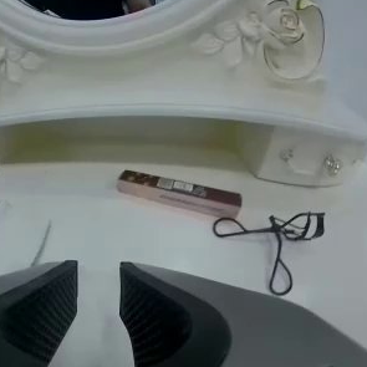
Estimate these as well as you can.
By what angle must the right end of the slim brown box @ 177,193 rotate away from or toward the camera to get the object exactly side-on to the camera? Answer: turn it 4 degrees away from the camera
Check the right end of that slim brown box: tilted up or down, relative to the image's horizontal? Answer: down
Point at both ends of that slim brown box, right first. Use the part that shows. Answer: 241,209 and 117,178
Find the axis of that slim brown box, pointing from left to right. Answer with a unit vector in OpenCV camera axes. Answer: (0.97, 0.22, -0.04)
